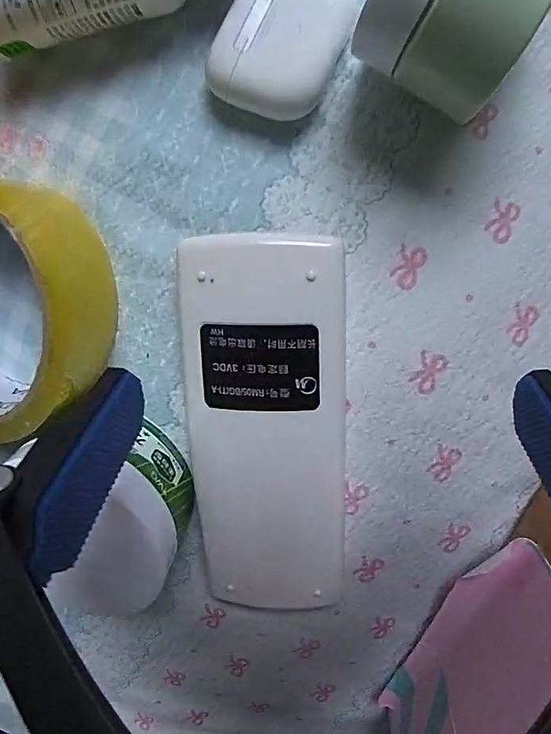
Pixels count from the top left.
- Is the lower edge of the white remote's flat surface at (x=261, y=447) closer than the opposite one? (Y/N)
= N
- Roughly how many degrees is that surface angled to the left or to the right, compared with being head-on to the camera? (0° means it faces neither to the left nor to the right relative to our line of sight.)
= Left by 8 degrees.
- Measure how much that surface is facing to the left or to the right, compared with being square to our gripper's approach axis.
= 0 degrees.
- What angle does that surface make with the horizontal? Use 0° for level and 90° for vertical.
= 2 degrees.
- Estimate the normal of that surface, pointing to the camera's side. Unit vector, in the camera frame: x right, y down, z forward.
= x=-0.10, y=0.30, z=-0.95
